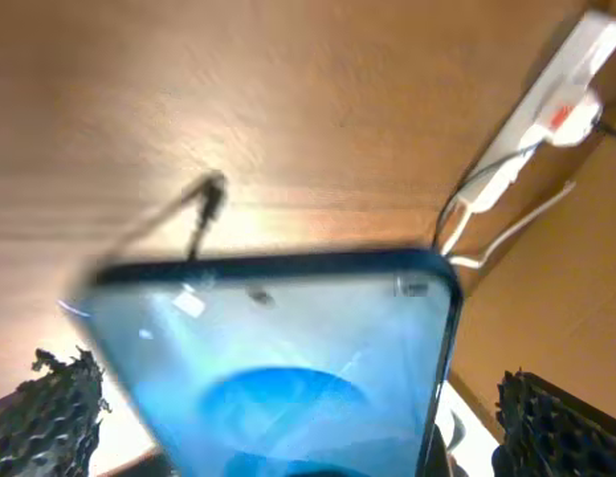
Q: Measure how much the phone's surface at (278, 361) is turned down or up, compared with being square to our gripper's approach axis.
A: 8 degrees down
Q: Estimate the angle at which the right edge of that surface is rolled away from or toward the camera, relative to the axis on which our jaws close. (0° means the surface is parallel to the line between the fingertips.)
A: 1 degree toward
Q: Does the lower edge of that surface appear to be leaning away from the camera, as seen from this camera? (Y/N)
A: Y
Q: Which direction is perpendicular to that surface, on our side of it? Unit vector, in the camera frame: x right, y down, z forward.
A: (-0.02, 0.55, -0.83)
